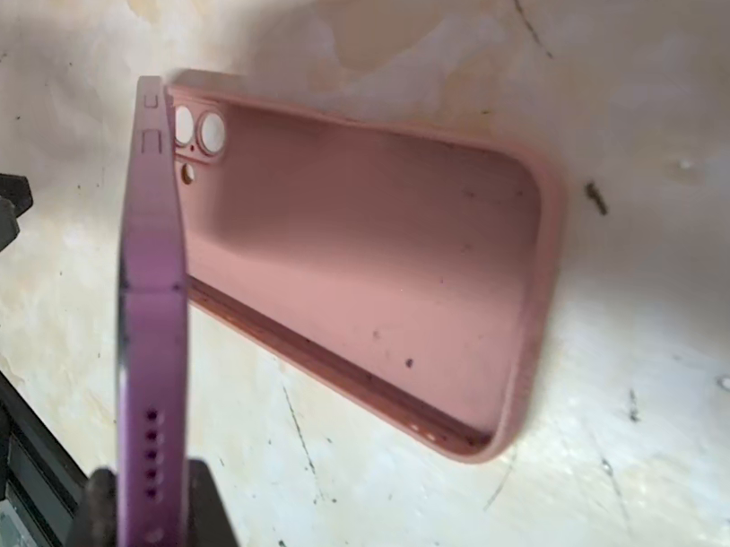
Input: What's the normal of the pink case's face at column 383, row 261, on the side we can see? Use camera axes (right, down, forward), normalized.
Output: (-0.55, 0.13, -0.82)
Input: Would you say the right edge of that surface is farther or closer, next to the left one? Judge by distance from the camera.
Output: Closer
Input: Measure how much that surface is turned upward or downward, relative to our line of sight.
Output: Downward by 8°
